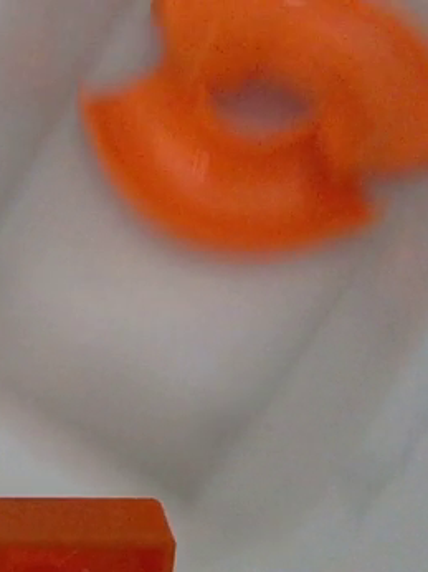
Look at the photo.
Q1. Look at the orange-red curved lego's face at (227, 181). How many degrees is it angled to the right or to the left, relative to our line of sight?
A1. right by 8 deg

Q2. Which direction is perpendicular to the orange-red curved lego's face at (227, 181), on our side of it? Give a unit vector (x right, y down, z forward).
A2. [0.13, 0.00, -0.99]

